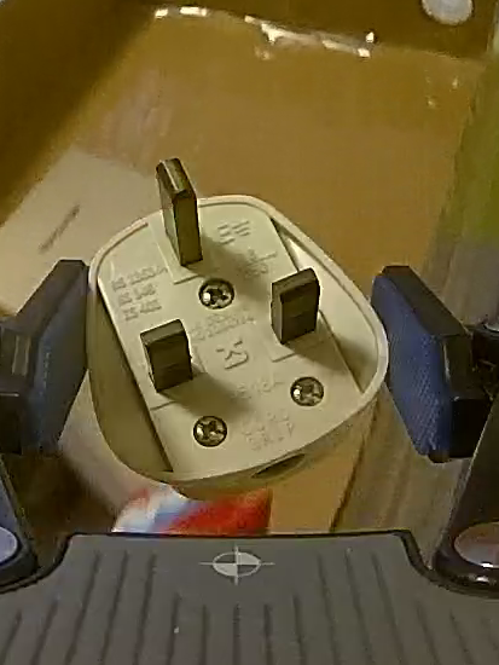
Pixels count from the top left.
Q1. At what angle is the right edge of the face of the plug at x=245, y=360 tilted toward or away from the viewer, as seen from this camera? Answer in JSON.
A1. {"direction": "none", "degrees": 0}

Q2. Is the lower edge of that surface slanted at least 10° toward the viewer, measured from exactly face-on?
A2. Yes

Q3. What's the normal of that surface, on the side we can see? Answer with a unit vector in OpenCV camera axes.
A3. x=0.00, y=-0.45, z=-0.89

